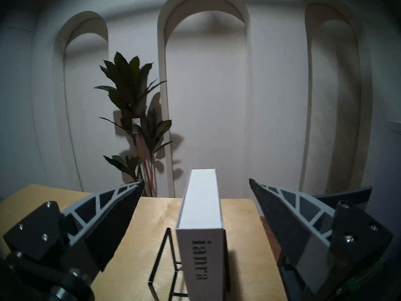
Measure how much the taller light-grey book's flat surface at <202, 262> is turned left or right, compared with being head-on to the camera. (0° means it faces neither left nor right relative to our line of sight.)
Left by 4 degrees.
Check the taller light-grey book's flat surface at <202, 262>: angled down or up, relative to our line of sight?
Down.
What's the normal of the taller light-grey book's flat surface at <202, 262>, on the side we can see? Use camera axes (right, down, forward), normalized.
[-0.05, 0.29, -0.96]
